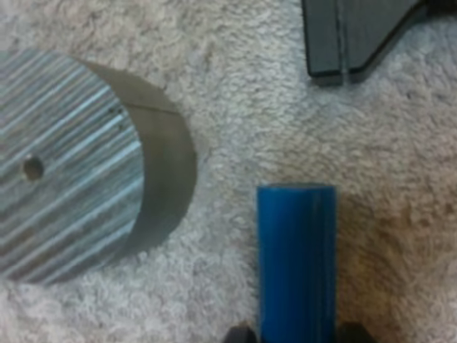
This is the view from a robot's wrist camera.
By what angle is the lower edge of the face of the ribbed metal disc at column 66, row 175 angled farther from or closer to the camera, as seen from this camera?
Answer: farther by 3°
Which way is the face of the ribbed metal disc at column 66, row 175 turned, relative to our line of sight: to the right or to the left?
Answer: left
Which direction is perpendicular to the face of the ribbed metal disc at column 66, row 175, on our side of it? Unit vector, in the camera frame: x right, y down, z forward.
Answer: [-0.28, 0.03, -0.96]
